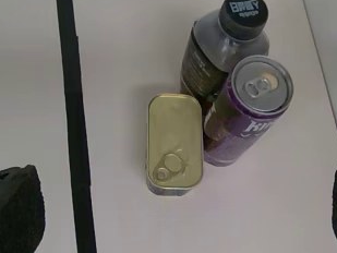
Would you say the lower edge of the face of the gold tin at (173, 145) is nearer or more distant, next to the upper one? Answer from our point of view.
Nearer

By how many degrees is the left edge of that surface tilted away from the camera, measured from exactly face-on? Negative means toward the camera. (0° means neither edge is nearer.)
-7

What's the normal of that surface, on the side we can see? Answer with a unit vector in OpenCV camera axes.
[0.11, -0.32, -0.94]

